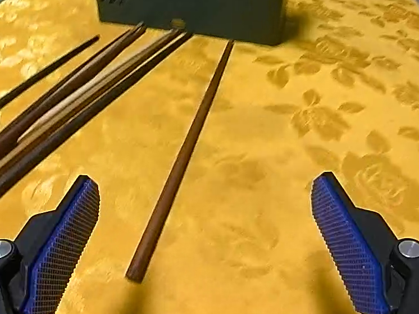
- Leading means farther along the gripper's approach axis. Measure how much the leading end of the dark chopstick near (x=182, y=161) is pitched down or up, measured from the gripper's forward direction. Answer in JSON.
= {"direction": "up", "degrees": 20}
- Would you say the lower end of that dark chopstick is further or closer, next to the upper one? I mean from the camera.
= closer
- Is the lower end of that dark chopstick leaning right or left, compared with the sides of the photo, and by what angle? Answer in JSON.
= {"direction": "left", "degrees": 23}
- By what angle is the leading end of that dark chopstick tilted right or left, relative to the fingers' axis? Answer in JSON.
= {"direction": "right", "degrees": 15}
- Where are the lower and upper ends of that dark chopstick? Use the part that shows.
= (x=132, y=281) and (x=232, y=41)
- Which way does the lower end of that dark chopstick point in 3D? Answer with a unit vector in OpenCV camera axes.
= [-0.23, 0.69, -0.68]
